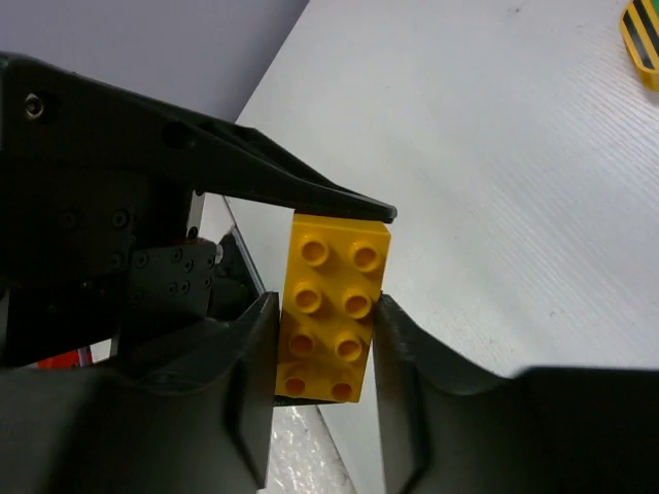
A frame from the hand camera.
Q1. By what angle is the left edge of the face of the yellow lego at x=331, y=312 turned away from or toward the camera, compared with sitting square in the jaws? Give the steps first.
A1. Normal (right, down, forward): (0.03, 0.21, -0.98)
Line between the fingertips: (1.00, -0.01, -0.01)
Result: toward by 2°

